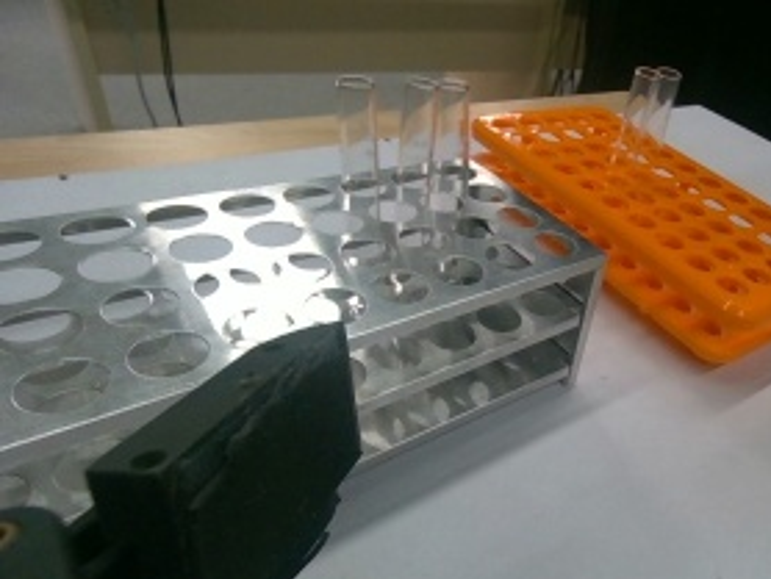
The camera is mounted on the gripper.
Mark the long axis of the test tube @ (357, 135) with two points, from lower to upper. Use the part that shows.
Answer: (360, 192) and (354, 75)
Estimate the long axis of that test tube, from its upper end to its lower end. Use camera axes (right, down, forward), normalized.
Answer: x=0.01, y=0.77, z=0.63
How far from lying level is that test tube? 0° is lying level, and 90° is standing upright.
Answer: 87°
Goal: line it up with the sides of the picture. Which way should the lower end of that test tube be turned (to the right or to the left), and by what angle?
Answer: turn it 3° to the left
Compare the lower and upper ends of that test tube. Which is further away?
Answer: the lower end
